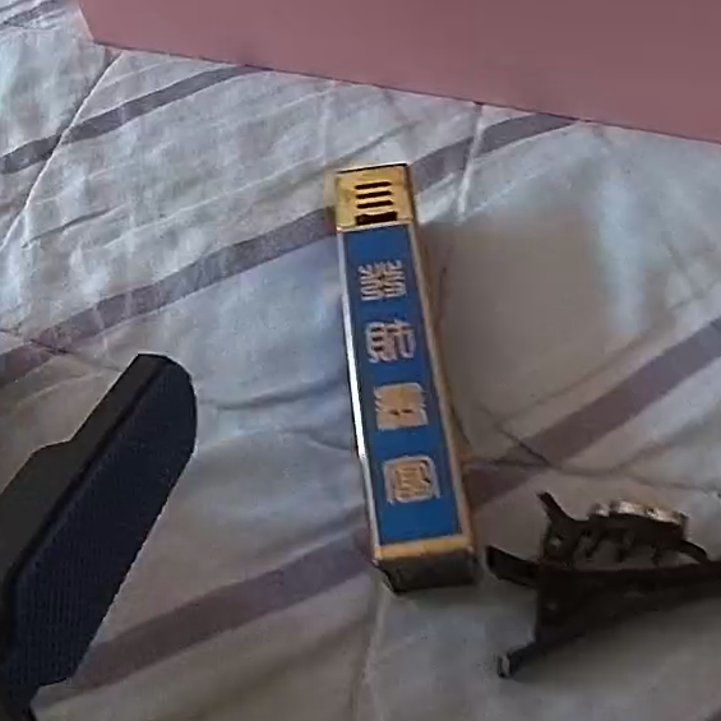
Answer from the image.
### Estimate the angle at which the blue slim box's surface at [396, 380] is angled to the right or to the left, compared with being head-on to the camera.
Left by 7 deg.

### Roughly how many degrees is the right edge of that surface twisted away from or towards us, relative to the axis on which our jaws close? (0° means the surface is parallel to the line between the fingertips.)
0 deg.

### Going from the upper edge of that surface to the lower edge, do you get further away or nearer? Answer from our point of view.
Nearer.

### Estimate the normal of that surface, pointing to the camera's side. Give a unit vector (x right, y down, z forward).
(-0.14, -0.48, -0.87)

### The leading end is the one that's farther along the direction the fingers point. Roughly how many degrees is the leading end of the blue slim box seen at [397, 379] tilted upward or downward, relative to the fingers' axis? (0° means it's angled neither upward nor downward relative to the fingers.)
Up by 31 deg.

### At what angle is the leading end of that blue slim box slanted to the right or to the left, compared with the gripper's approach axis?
Left by 13 deg.

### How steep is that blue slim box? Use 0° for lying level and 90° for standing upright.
1 deg.

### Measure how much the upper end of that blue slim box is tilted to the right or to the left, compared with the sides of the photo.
Left by 8 deg.

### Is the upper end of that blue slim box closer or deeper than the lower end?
Deeper.

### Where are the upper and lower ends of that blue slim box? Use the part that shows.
[371, 166] and [430, 588]

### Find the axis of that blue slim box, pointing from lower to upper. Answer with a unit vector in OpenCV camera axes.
(-0.08, -0.87, 0.49)

